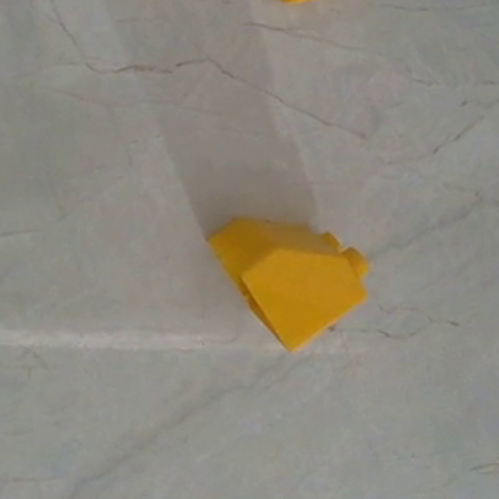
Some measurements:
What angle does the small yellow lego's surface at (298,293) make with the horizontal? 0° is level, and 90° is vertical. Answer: 1 degree
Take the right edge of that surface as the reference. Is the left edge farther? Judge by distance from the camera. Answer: no
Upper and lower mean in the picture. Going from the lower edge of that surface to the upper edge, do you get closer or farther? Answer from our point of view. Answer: closer
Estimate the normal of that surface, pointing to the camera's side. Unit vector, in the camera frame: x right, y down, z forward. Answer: x=0.34, y=0.33, z=-0.88
